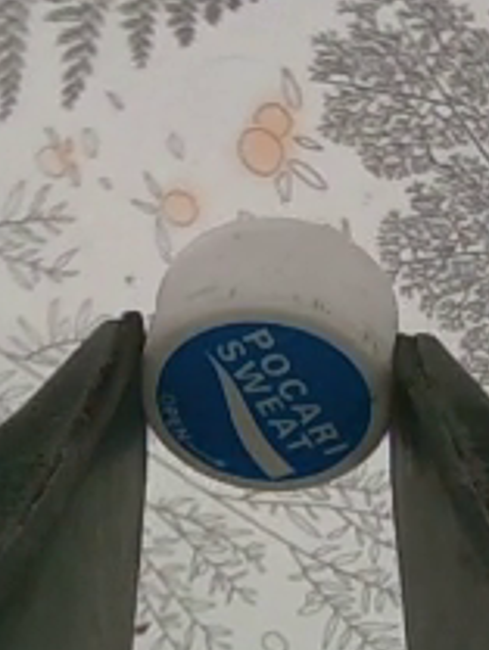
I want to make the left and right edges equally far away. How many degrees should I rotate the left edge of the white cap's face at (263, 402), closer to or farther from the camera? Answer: Turn it closer to the camera by 4 degrees
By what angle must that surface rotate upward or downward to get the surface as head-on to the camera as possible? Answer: Turn it upward by 39 degrees
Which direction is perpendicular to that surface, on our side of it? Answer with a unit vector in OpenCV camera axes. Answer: [-0.07, 0.58, -0.81]
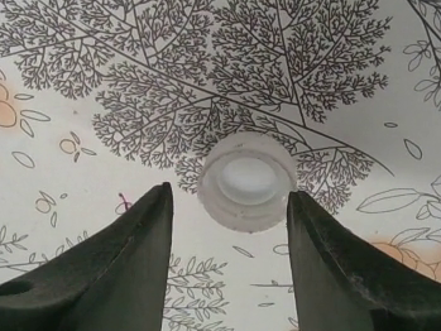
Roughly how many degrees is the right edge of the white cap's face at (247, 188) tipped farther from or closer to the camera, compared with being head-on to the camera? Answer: Closer to the camera by 3 degrees
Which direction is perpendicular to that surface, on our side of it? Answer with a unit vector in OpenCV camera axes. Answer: [-0.09, 0.46, -0.88]
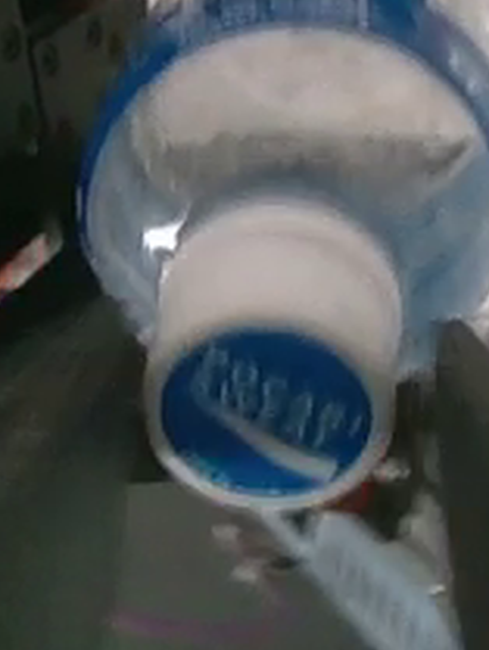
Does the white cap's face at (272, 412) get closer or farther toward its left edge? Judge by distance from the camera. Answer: Farther
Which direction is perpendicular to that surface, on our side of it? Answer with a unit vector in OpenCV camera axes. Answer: [-0.21, 0.46, -0.86]
